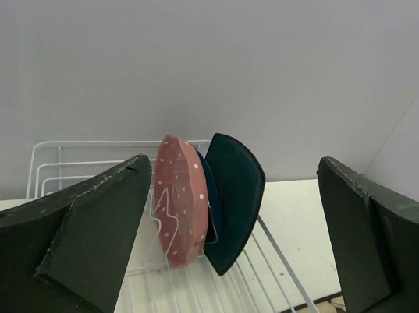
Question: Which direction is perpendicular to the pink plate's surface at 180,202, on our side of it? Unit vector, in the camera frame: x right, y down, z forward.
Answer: (-0.91, 0.03, -0.40)

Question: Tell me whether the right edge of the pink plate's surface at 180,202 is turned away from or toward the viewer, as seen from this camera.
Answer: Toward the viewer.

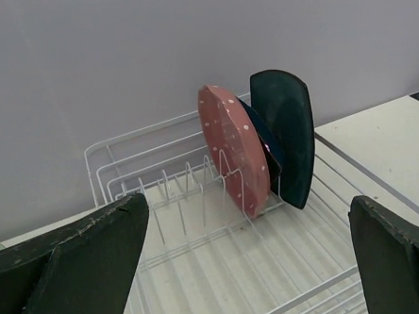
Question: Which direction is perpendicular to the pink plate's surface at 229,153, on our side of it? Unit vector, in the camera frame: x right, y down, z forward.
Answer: (-0.92, 0.34, -0.19)

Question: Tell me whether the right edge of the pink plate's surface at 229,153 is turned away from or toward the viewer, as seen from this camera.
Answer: Toward the viewer.

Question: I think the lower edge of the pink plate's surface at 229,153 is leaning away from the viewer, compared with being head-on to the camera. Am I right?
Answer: Yes.

